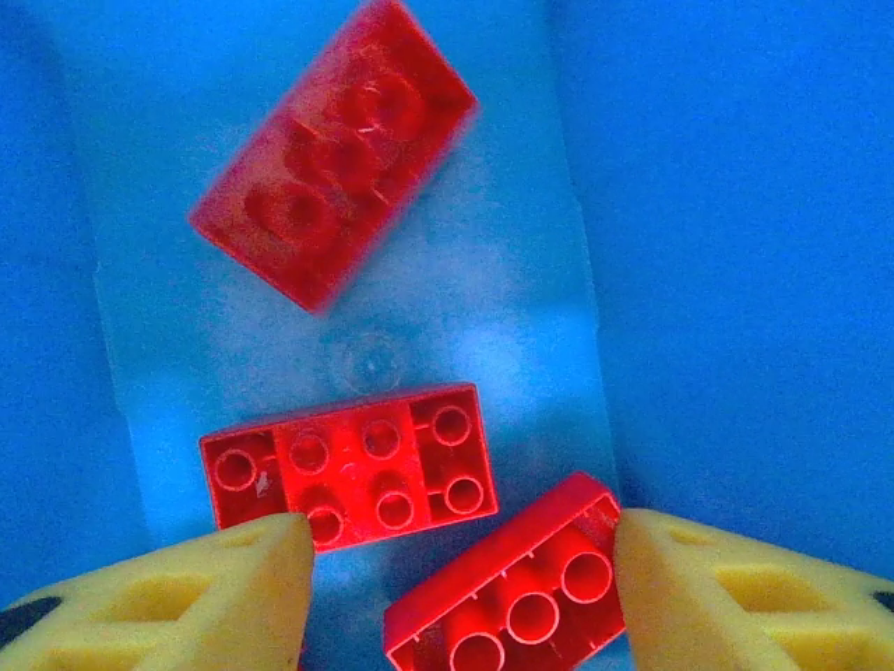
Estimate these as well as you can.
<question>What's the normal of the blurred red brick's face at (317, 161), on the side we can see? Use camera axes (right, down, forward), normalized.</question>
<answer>x=0.15, y=0.14, z=-0.98</answer>
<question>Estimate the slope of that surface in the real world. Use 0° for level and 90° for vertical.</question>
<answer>8 degrees</answer>
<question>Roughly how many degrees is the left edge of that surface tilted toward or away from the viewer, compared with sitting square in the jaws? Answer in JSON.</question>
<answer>{"direction": "toward", "degrees": 10}</answer>
